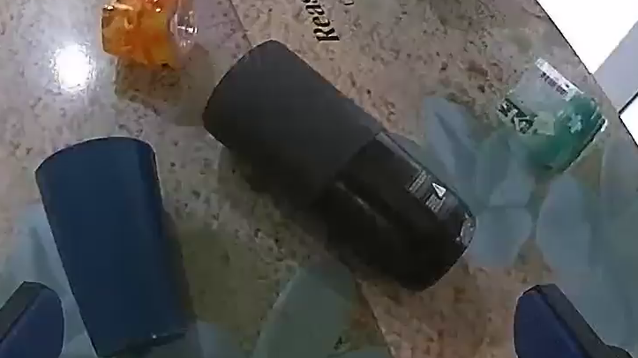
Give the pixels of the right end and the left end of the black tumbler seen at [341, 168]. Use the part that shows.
[448, 270] and [233, 65]
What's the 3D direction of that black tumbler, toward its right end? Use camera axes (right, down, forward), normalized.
[0.72, 0.69, -0.09]
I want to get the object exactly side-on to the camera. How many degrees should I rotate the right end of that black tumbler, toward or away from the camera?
Turn it 4 deg away from the camera
